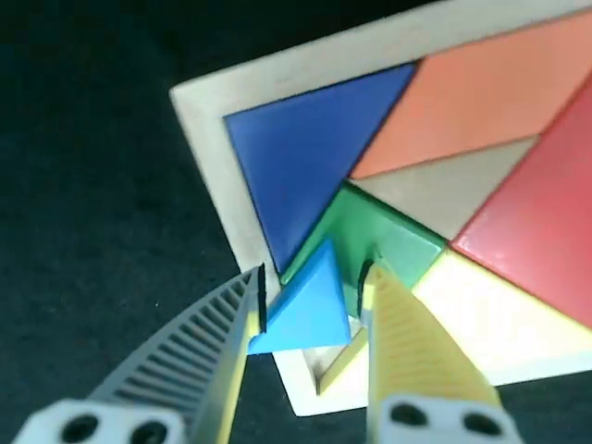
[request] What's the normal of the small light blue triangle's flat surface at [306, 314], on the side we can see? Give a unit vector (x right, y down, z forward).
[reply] [0.00, 0.46, -0.89]
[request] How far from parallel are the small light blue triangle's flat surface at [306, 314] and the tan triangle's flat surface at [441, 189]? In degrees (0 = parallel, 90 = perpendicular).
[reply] 1°
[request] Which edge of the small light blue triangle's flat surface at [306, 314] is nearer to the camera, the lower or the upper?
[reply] upper
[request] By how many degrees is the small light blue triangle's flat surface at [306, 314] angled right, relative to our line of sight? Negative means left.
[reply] 1
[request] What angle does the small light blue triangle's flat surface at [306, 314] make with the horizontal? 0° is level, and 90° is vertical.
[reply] 2°
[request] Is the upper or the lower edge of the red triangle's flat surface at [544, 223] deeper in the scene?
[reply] lower
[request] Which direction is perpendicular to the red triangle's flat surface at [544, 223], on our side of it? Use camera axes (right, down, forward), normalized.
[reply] [0.01, 0.44, -0.90]
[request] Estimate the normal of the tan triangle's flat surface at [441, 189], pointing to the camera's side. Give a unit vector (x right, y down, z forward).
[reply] [-0.01, 0.45, -0.89]
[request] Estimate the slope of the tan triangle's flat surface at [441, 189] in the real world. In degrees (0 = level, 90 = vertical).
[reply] 2°
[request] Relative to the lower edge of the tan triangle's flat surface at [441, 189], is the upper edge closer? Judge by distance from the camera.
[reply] yes
